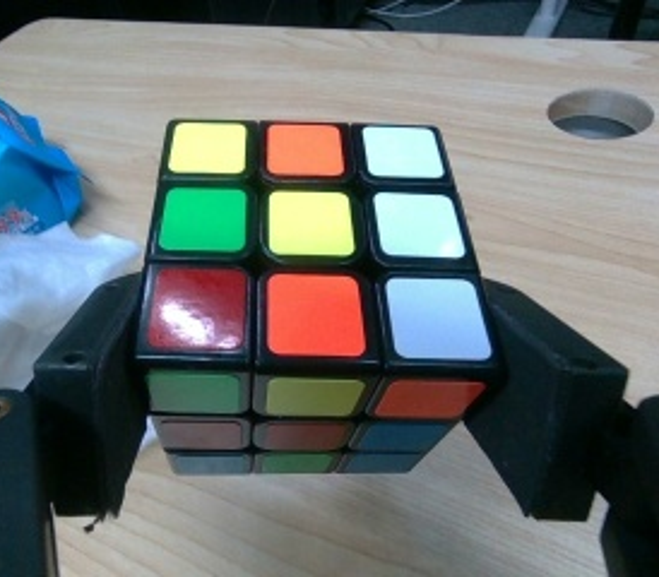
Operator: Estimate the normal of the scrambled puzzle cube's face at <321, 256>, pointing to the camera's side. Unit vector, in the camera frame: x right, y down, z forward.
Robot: (0.17, -0.51, -0.84)
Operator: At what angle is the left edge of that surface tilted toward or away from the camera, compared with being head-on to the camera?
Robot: 10 degrees toward
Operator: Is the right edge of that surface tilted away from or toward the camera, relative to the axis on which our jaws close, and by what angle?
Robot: 2 degrees away
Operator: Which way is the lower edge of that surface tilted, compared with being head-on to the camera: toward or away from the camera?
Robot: Toward
